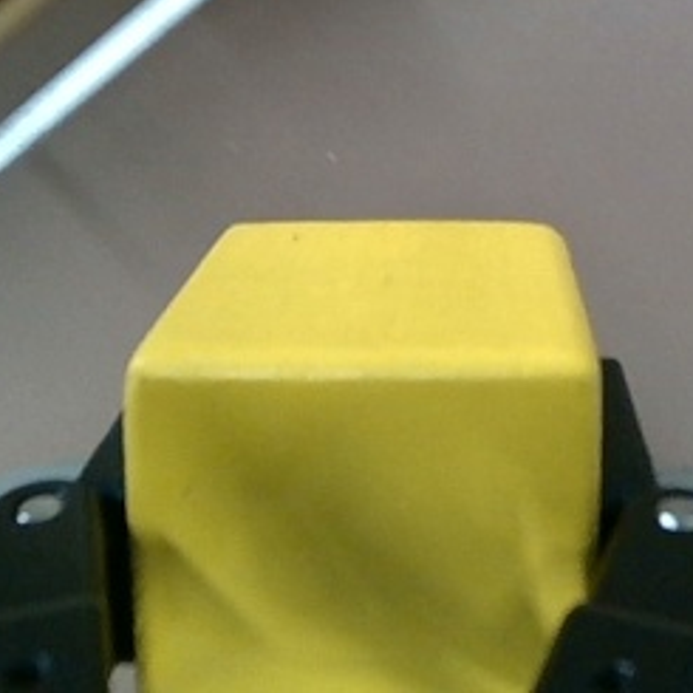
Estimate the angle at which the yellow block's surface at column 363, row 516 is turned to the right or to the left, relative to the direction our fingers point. Left by 1°
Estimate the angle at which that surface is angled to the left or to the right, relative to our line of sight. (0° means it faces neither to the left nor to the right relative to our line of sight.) Left by 6°
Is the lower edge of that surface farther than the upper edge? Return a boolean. True
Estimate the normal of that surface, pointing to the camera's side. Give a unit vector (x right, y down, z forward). x=-0.11, y=0.36, z=-0.92
